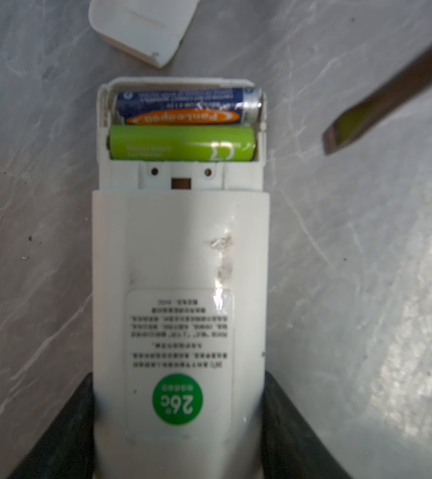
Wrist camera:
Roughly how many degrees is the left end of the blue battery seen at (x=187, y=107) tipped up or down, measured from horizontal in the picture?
0°

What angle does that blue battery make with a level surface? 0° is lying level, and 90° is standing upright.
17°

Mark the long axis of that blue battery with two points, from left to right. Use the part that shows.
(x=113, y=108) and (x=261, y=107)

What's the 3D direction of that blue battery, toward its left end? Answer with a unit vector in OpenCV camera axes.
[-1.00, -0.01, -0.09]

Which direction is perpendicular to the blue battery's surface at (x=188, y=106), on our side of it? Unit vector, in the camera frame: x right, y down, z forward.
[0.09, -0.08, -0.99]

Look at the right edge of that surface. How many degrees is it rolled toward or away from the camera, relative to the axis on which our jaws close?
3° toward

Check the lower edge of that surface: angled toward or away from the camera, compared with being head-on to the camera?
toward

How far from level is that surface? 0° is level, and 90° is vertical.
18°

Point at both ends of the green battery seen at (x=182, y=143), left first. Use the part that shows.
(x=108, y=142) and (x=255, y=144)

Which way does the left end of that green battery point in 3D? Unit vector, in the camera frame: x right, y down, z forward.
[-1.00, -0.03, -0.08]

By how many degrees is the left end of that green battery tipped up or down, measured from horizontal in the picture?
1° up

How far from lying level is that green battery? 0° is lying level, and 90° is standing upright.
16°

